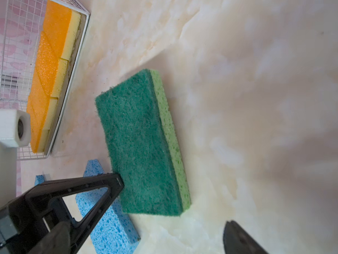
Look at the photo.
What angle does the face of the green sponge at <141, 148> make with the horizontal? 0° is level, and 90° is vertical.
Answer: 9°.
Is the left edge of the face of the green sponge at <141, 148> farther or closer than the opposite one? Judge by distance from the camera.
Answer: Farther.
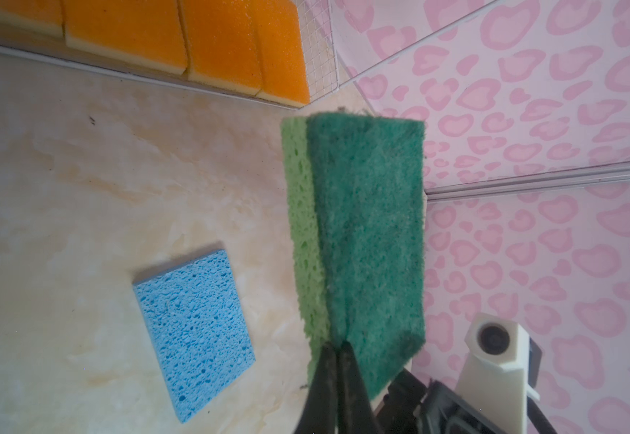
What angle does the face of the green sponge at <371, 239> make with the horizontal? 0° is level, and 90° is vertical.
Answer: 13°.
